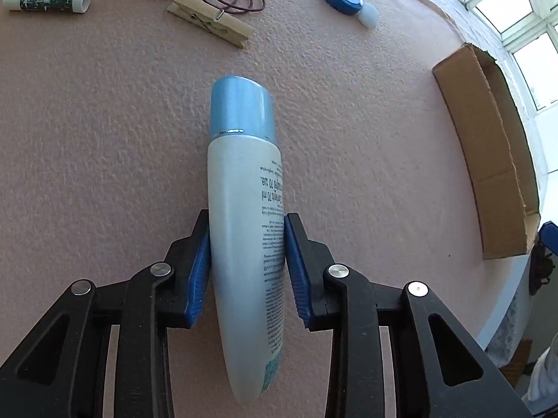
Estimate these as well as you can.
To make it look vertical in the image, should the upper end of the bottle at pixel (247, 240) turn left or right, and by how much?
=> Turn it 2° right
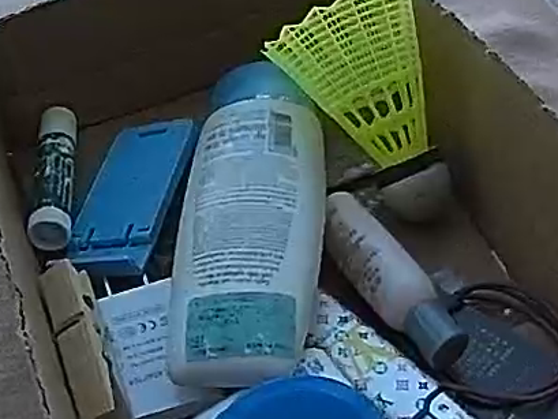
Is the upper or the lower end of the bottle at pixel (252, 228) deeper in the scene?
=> The upper end
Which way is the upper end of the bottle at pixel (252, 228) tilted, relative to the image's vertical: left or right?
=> Right
